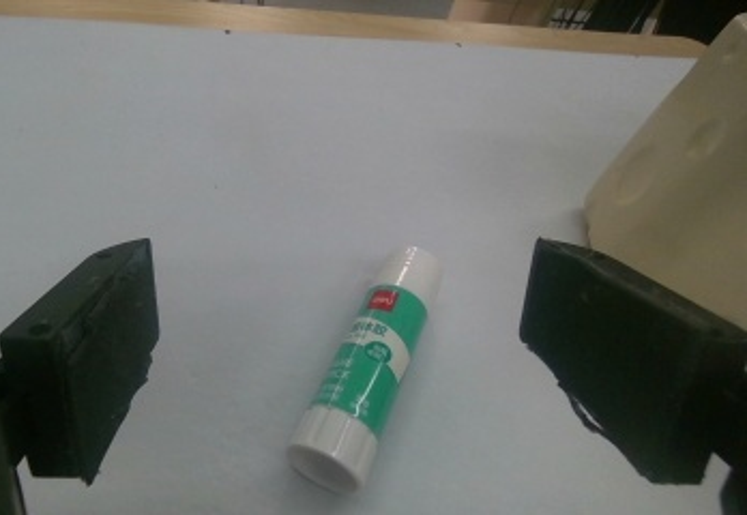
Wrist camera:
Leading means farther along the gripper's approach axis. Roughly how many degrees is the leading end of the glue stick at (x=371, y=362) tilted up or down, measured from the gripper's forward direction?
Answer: Up by 27°
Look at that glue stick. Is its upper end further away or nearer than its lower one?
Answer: Further away
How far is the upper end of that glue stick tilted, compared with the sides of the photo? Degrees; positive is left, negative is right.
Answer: -24
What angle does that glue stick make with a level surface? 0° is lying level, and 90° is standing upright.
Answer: 1°
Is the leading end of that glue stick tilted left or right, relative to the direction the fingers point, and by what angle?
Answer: Right by 29°
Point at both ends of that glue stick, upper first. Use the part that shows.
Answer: (x=420, y=249) and (x=318, y=483)
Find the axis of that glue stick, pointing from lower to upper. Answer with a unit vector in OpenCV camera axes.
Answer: [0.33, -0.63, 0.70]
